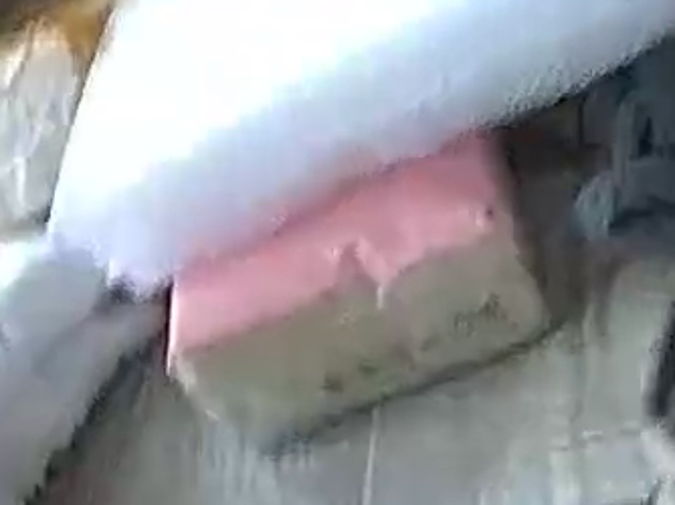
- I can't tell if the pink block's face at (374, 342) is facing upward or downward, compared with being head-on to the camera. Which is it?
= Downward
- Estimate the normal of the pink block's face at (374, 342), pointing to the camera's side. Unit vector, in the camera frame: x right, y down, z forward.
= (0.01, 0.65, -0.76)
